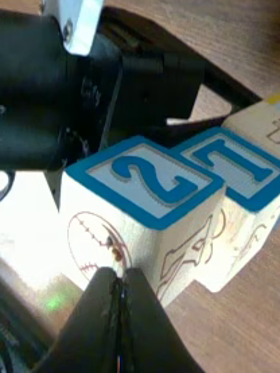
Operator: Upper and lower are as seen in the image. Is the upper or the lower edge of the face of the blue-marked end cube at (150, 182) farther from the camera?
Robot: Upper.
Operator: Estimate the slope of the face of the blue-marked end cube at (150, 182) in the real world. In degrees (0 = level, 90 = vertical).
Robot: 83°.
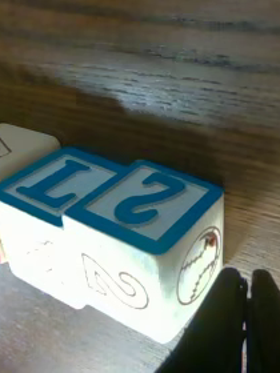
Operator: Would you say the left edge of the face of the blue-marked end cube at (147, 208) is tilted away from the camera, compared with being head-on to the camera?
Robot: Yep.
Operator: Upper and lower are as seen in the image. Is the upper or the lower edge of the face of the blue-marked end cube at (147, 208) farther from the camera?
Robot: Upper.
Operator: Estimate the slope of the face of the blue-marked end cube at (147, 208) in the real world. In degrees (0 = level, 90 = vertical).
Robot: 90°.
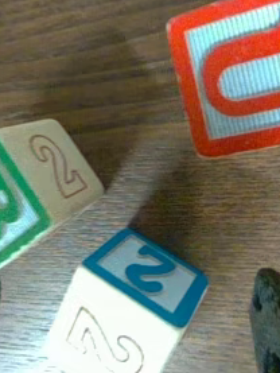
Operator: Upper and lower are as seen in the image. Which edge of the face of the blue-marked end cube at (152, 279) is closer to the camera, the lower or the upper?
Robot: Lower.
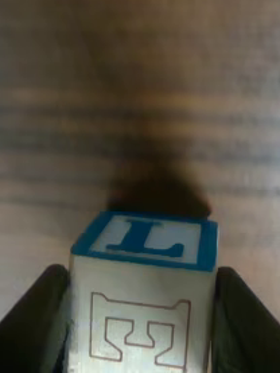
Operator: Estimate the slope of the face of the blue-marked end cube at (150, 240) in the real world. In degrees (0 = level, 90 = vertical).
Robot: 67°.
